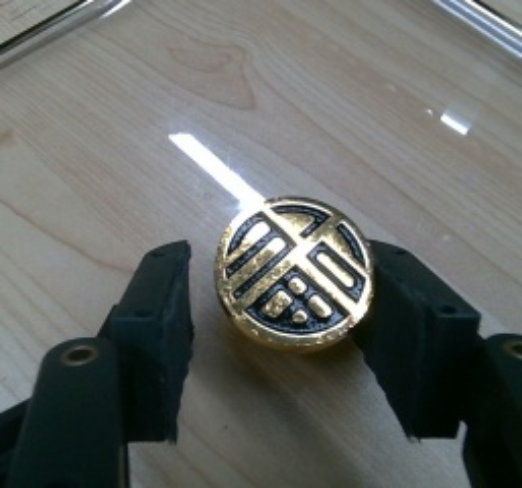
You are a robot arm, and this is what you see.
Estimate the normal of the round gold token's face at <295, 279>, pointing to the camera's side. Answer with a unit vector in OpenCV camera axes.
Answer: x=0.01, y=-0.29, z=-0.96
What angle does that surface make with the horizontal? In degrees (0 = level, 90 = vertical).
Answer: 8°
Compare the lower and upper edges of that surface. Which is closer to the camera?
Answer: the lower edge
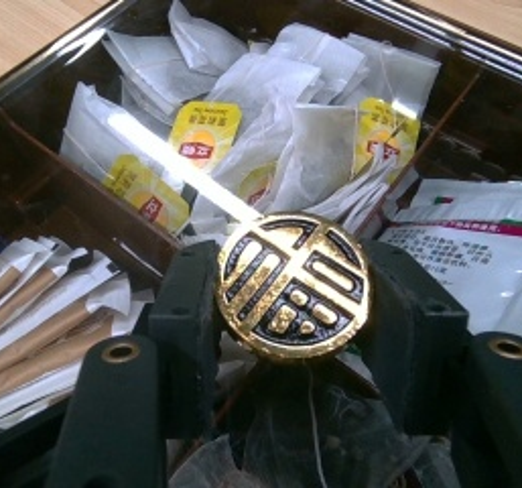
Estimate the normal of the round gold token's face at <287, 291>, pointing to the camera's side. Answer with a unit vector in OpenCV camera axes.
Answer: x=-0.04, y=-0.45, z=-0.89
